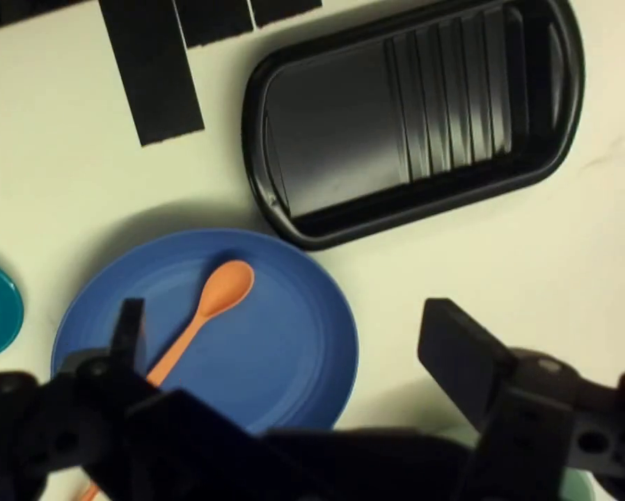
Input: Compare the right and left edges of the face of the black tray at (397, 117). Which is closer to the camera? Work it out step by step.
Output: Normal (right, down, forward): x=0.34, y=0.33, z=-0.88
Result: left
